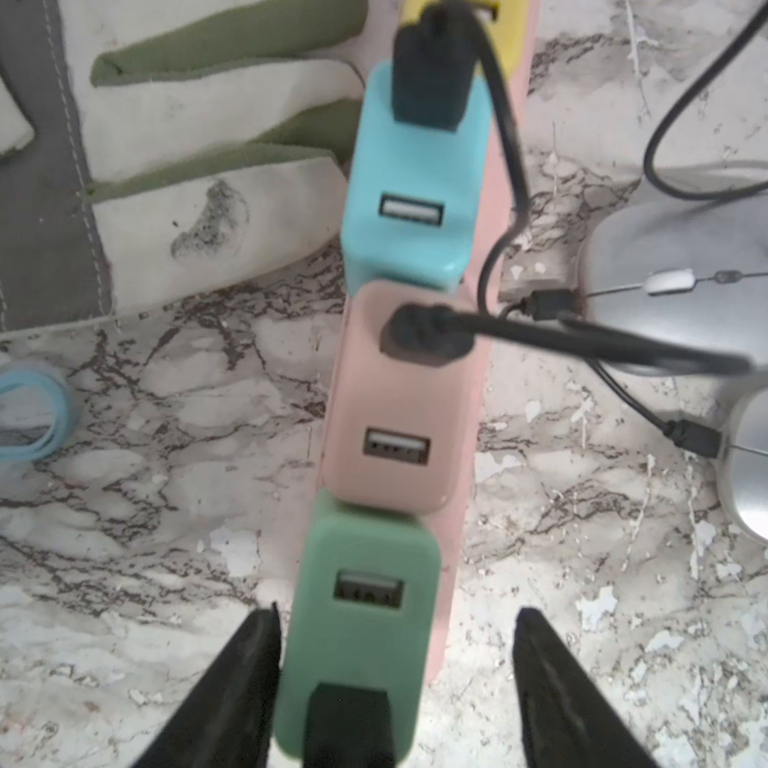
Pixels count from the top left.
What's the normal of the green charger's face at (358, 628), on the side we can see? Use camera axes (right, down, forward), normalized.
[0.05, -0.11, -0.99]
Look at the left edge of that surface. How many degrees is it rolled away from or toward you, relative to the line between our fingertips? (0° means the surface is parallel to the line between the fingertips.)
3 degrees toward.
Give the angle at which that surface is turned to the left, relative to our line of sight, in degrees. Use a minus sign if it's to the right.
0
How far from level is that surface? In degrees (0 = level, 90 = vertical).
5 degrees.
